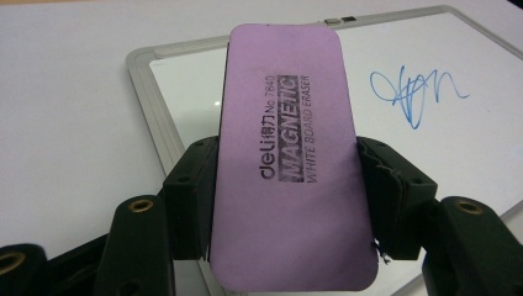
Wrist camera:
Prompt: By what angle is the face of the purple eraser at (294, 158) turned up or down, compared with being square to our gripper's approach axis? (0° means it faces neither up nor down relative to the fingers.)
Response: up by 42°

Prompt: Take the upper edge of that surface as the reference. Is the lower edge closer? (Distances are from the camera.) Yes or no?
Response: yes

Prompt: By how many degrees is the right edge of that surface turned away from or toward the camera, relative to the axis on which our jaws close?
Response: away from the camera by 2°

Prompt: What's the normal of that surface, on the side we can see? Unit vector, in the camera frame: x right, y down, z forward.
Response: (0.04, -0.41, -0.91)

